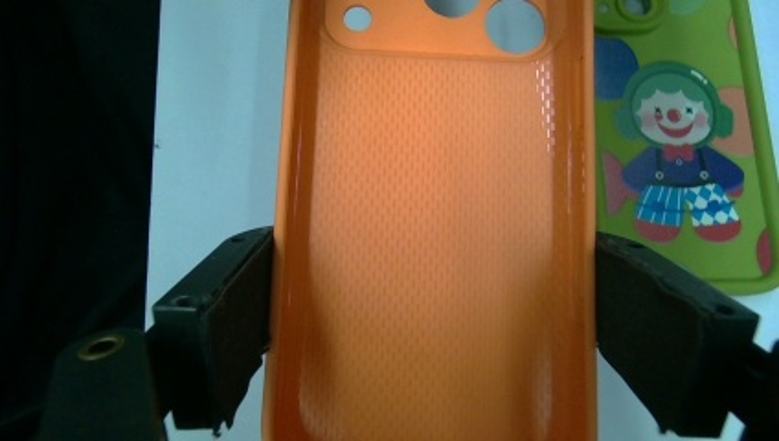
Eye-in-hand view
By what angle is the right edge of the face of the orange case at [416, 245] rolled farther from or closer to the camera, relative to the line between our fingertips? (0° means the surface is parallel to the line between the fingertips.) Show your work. Normal (right, down, forward): [0.04, -0.16, -0.99]
Line between the fingertips: [1.00, 0.01, 0.01]
Result: 2 deg farther
